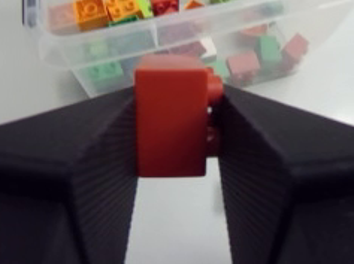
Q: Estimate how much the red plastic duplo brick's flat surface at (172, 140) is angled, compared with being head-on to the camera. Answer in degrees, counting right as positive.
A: 0
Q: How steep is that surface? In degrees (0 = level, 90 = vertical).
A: 38 degrees
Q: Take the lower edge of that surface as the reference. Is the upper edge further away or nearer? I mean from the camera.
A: nearer
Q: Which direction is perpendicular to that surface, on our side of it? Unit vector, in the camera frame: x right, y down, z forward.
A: [0.01, 0.31, -0.95]
